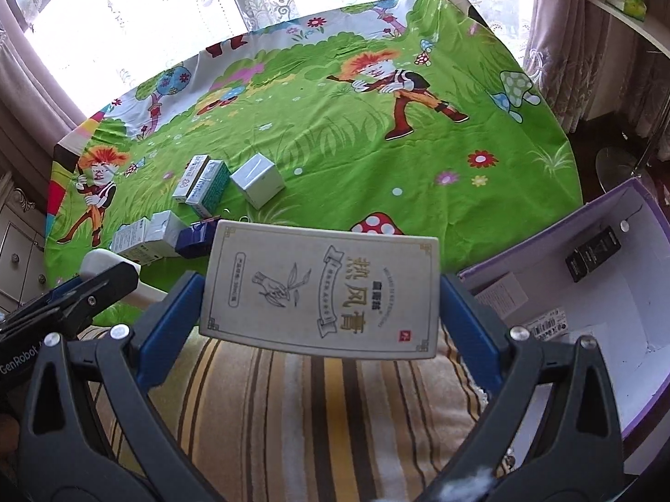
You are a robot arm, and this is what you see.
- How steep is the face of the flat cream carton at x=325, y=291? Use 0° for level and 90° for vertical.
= 18°
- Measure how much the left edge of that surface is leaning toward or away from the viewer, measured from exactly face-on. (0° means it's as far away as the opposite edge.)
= 1° away from the viewer
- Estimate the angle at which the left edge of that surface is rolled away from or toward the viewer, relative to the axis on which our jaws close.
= 2° away from the viewer
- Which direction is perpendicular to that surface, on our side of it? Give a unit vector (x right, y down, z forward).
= [0.01, -0.25, -0.97]
